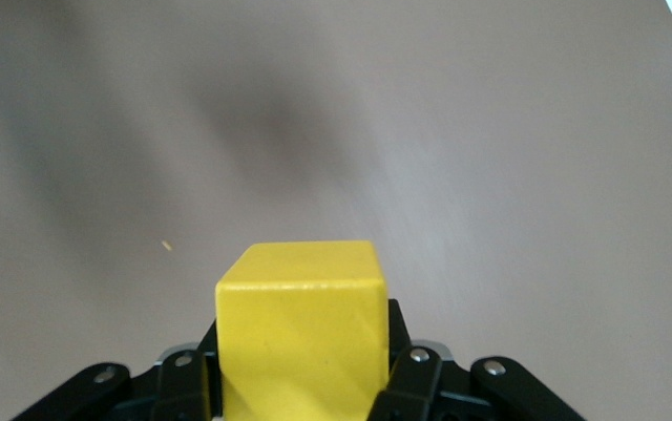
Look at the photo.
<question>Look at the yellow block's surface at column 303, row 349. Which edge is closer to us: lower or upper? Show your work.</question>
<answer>Normal (right, down, forward): x=-0.04, y=0.14, z=-0.99
Result: Upper.</answer>
